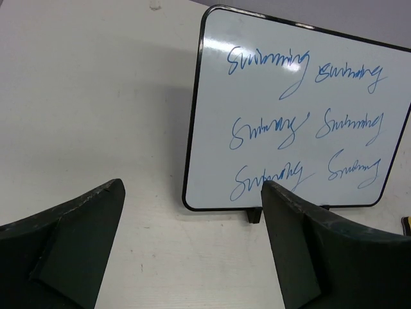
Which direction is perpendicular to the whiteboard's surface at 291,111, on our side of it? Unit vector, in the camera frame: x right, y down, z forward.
[0.29, 0.29, -0.91]

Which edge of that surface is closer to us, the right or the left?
Left

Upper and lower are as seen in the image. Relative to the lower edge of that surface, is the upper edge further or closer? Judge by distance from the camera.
Closer

